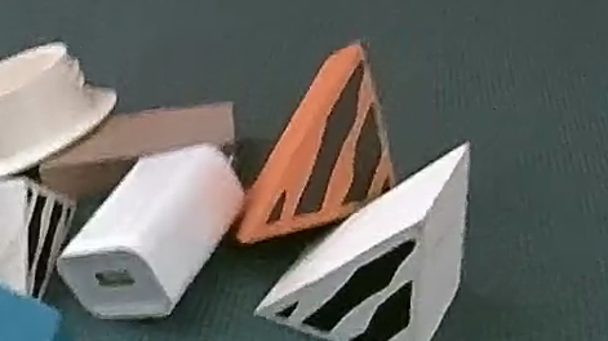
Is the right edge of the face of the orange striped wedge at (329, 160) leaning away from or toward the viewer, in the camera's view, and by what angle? Away by 13°
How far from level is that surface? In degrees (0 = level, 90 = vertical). 58°
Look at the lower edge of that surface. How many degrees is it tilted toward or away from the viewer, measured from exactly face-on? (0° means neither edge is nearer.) Toward by 2°
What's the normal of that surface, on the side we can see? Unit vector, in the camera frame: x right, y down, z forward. [0.19, -0.02, -0.98]
